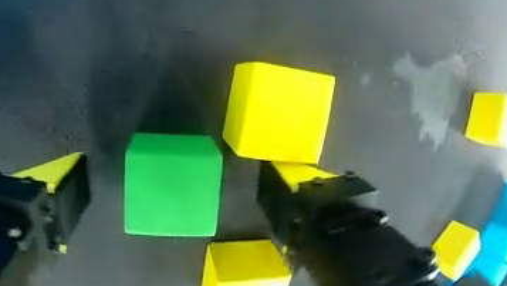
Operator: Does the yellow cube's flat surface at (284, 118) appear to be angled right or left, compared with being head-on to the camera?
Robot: Right
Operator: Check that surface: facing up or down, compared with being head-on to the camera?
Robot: Down
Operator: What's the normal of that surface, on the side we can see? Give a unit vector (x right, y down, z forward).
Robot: (0.24, 0.23, -0.94)
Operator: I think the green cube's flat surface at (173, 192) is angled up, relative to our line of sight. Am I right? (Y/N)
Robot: N
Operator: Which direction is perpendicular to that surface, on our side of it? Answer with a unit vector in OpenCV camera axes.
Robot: (0.26, 0.22, -0.94)
